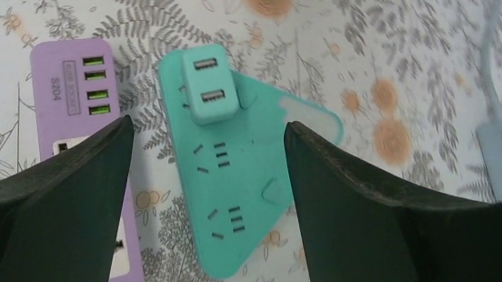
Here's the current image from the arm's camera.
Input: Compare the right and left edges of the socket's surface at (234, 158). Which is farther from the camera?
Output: The right edge.
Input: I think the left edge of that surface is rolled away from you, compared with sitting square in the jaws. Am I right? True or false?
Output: False.
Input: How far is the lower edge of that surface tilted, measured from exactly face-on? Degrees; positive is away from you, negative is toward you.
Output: 6
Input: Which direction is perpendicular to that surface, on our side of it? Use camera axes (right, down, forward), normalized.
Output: [0.27, 0.05, -0.96]
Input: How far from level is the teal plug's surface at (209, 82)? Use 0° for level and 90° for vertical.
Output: 11°.
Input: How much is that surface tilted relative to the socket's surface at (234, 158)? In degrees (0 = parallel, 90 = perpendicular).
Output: 4°.
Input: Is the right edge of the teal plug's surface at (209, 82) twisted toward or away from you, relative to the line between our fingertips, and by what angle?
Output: 7° away from me.
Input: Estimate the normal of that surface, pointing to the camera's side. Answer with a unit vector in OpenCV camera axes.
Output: [0.22, -0.01, -0.97]
